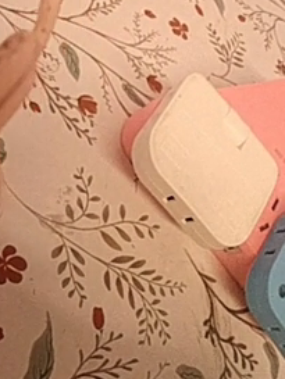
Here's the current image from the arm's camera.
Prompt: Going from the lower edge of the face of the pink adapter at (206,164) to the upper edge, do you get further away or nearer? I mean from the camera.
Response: further away

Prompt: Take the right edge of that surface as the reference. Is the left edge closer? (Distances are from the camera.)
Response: yes

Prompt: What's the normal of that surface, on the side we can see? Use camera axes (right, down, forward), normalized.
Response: [0.50, -0.18, -0.85]

